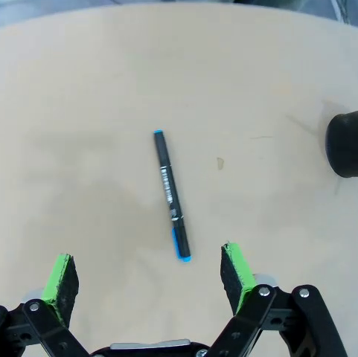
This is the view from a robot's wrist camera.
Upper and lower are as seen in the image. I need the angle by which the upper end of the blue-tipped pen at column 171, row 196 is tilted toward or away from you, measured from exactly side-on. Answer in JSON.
{"direction": "toward", "degrees": 7}
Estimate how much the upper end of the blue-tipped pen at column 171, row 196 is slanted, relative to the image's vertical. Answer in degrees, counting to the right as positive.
-12
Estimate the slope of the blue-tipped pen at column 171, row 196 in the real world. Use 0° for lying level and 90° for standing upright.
0°
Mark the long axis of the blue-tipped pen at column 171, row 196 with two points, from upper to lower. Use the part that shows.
column 157, row 130 and column 184, row 262
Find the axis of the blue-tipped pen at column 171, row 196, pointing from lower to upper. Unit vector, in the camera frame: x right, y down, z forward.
(-0.20, -0.98, -0.06)
